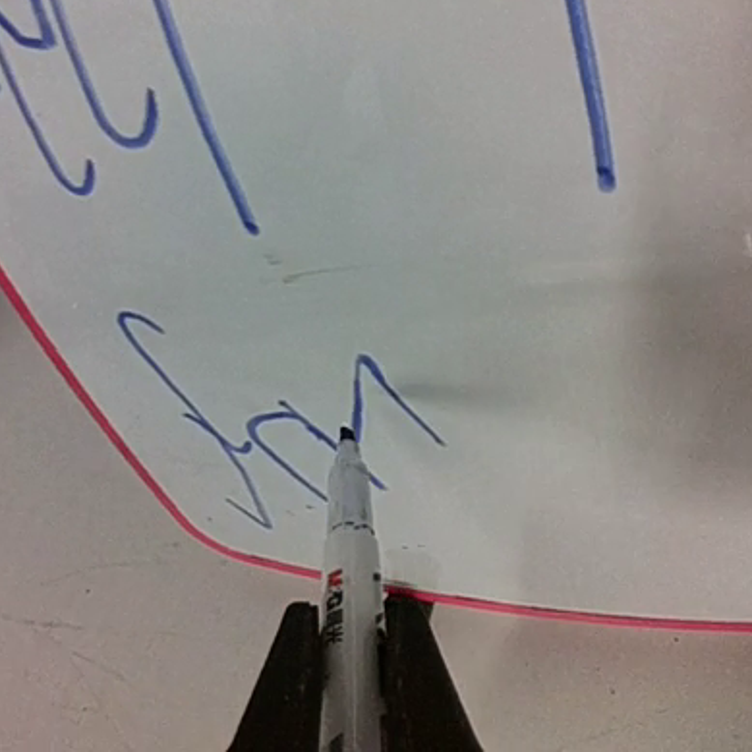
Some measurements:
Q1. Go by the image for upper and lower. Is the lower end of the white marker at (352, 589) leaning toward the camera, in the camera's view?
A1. yes

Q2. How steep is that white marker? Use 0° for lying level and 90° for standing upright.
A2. 34°

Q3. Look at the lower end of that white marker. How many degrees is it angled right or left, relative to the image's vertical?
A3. right by 1°

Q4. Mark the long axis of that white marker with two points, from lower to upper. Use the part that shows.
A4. (354, 751) and (349, 428)

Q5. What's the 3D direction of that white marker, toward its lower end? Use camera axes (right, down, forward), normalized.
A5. x=0.04, y=0.41, z=-0.91

